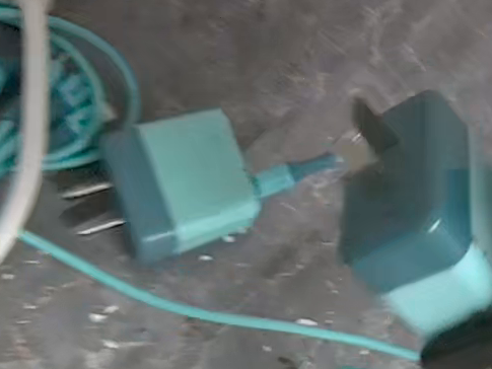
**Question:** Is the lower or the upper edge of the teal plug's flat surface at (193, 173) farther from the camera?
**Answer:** upper

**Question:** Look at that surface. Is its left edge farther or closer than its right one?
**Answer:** closer

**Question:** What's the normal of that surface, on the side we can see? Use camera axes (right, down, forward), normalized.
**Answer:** [0.30, -0.42, -0.86]

